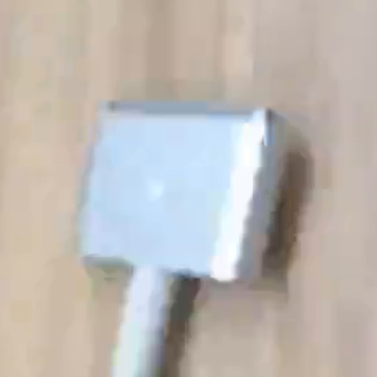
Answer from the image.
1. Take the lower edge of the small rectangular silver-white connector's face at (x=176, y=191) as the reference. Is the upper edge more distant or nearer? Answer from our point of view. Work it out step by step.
Normal (right, down, forward): (-0.50, -0.23, -0.83)
Result: More distant.
